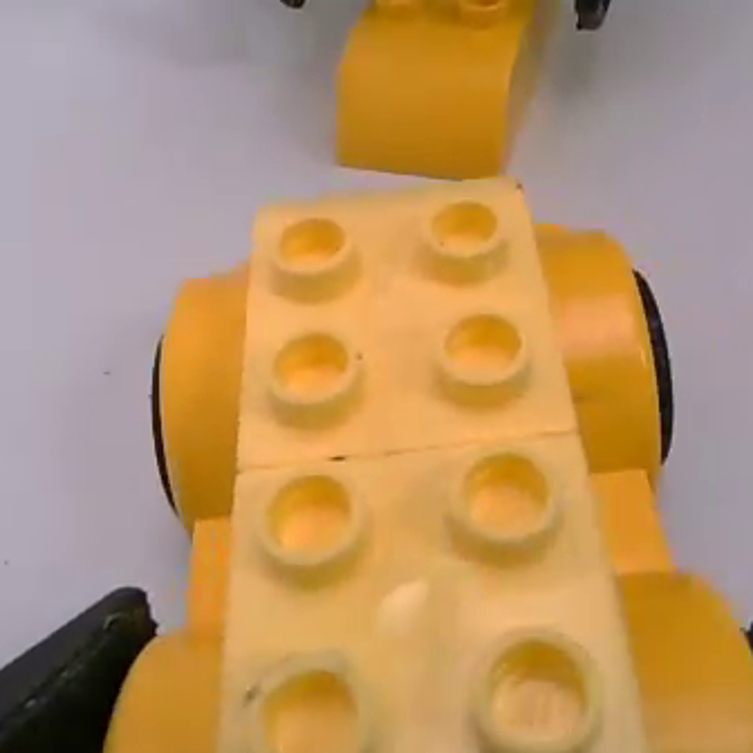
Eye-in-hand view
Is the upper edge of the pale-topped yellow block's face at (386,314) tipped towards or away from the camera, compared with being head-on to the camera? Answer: Away.
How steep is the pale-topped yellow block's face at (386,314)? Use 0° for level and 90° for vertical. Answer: 1 deg.
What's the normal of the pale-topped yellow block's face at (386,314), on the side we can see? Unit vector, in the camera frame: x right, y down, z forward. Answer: (-0.11, -0.59, -0.80)
